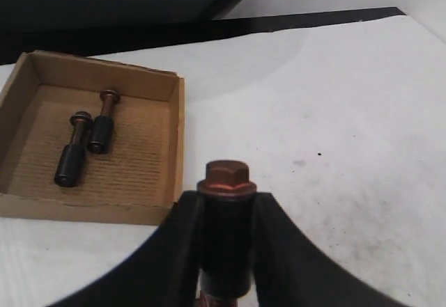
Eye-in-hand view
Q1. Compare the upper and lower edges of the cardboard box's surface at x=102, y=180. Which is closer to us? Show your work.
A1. Normal (right, down, forward): x=0.26, y=-0.58, z=-0.77
Result: Lower.

